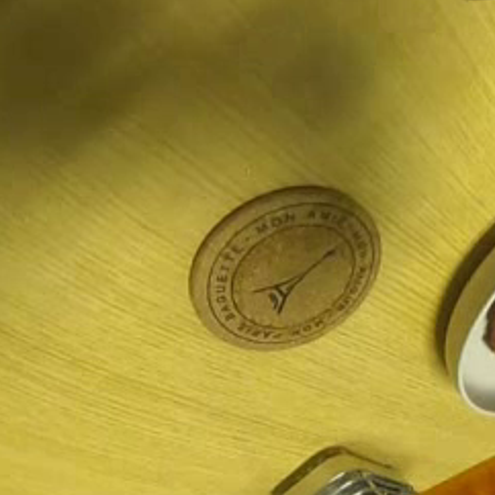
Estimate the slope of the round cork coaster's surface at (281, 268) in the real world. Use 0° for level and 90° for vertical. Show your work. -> Normal (right, down, forward): (0.35, 0.51, -0.78)
Up: (0.35, 0.52, -0.78)
Result: 0°.
